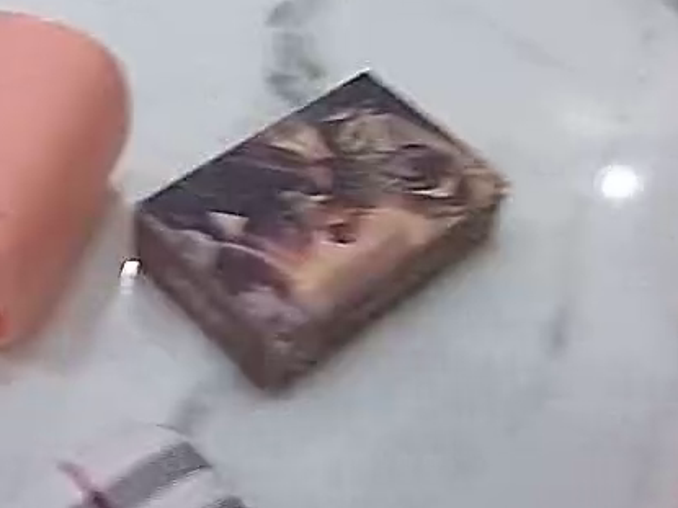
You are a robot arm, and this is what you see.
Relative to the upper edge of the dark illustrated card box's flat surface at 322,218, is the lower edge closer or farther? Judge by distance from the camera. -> Closer.
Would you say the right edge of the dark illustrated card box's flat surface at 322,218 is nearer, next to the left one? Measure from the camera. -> No.
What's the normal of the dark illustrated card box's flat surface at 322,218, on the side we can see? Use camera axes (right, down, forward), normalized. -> [0.13, -0.63, -0.77]
